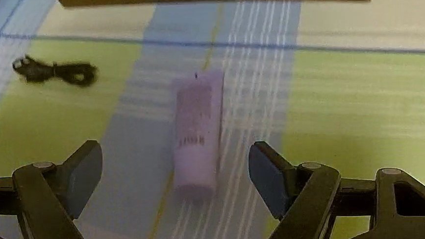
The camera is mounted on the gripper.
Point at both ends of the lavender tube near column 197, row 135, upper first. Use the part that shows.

column 198, row 69 and column 195, row 200

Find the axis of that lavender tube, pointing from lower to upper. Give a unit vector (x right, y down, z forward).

(-0.02, -0.75, 0.66)

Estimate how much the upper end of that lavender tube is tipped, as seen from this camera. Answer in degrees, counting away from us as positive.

40

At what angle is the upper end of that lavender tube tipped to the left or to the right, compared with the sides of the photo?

1° to the right.

